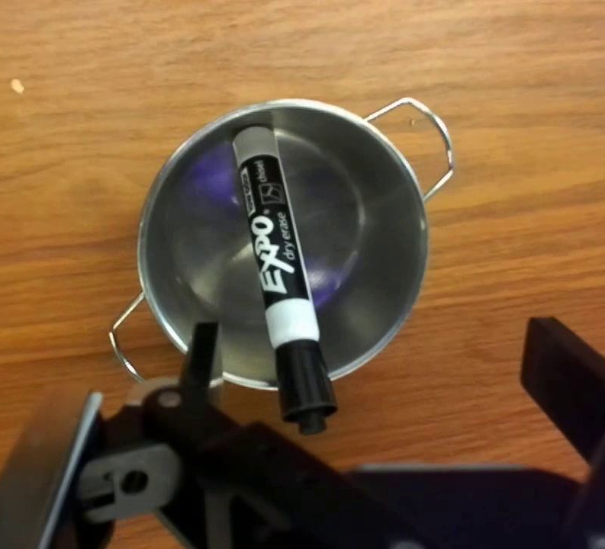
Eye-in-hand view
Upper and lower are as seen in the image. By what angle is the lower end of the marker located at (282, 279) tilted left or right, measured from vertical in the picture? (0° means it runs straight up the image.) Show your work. Ends: lower (313, 434); upper (252, 126)
Result: Right by 11 deg
